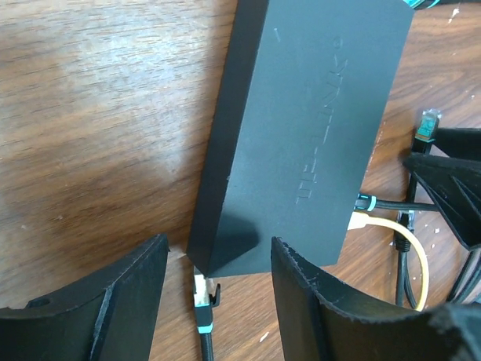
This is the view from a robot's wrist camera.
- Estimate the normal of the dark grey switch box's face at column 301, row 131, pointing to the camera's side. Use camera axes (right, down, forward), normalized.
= (0.54, 0.27, -0.80)
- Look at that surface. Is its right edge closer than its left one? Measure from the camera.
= No
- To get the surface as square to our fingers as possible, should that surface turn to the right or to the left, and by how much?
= Turn it to the left by 35 degrees
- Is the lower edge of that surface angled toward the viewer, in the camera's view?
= No
